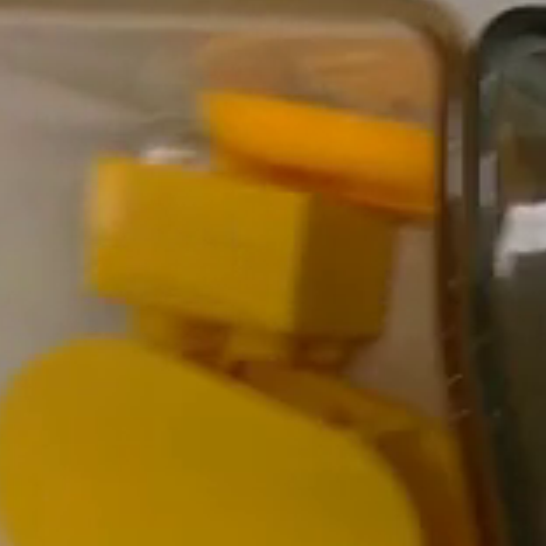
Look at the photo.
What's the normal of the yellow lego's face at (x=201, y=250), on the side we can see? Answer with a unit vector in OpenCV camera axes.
x=-0.41, y=-0.11, z=-0.91

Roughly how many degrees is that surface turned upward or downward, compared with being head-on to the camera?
8 degrees up

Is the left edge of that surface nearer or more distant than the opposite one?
More distant

